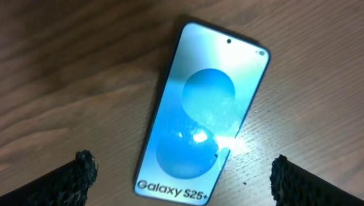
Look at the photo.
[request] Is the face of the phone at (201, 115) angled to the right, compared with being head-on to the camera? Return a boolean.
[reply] true
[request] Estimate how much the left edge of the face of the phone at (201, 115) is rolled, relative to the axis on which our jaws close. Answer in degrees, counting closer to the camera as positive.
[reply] 6
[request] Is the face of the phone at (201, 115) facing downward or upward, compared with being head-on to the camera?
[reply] down
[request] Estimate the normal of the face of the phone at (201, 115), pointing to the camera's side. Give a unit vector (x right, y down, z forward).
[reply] [0.10, 0.28, -0.96]
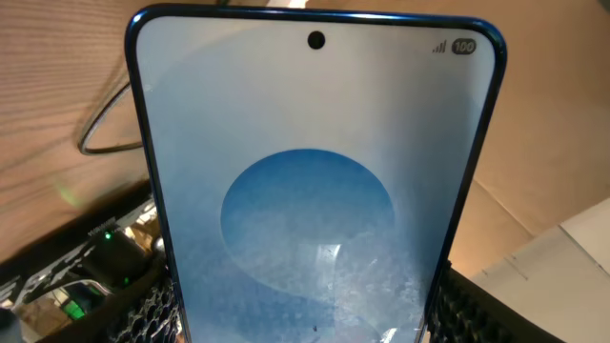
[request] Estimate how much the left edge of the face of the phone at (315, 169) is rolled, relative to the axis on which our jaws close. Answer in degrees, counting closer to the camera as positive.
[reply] 0
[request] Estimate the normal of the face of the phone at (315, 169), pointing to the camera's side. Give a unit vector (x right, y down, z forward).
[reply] [-0.02, 0.38, -0.92]
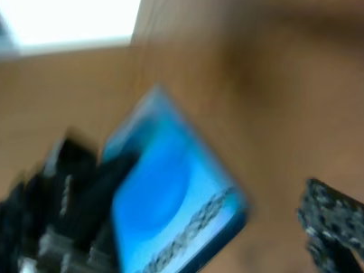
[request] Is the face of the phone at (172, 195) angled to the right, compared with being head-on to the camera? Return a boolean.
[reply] false
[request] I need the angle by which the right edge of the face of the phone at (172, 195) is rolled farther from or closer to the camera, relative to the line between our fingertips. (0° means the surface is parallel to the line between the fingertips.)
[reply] closer by 45 degrees
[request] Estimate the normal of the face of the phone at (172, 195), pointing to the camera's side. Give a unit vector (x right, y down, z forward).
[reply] [-0.65, -0.50, -0.58]
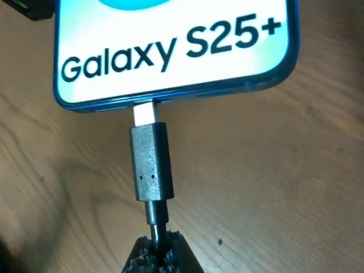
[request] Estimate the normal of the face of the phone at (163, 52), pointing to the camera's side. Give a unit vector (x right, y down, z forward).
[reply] [-0.28, -0.13, -0.95]
